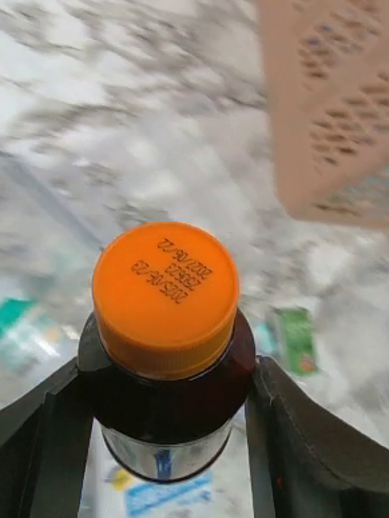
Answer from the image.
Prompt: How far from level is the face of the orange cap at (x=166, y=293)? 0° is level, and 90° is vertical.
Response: 31 degrees.

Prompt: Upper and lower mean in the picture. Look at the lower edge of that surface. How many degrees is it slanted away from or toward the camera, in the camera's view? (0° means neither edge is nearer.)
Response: 31 degrees toward.

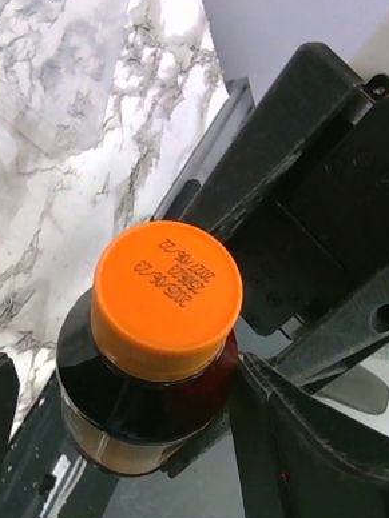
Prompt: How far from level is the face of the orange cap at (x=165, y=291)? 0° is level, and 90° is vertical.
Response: 56 degrees.

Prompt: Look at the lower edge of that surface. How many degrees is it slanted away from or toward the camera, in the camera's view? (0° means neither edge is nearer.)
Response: 25 degrees toward.

